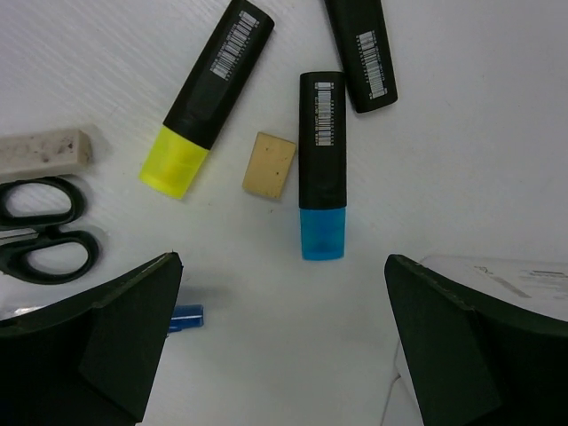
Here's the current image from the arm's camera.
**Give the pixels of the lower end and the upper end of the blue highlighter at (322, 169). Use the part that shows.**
(323, 260) and (321, 72)

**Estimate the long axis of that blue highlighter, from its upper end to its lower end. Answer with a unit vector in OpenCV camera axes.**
x=0.03, y=0.97, z=0.26

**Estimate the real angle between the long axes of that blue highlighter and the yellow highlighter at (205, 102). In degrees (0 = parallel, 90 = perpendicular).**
33°

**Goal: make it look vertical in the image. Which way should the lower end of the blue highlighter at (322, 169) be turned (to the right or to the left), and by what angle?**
0°

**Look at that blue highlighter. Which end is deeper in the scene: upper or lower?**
lower

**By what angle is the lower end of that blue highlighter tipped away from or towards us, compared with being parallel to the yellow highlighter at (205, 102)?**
away by 8°

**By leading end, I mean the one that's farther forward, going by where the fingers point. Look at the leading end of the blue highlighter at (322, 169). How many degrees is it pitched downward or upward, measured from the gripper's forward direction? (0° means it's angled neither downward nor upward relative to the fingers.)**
up by 56°

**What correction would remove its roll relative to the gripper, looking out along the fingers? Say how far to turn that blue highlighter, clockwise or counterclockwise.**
turn it CW by 2°

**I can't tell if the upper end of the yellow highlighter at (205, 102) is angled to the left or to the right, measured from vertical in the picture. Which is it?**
right

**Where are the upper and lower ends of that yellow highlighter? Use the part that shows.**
(257, 7) and (158, 191)

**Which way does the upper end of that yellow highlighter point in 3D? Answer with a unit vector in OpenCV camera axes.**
x=0.51, y=-0.84, z=-0.17

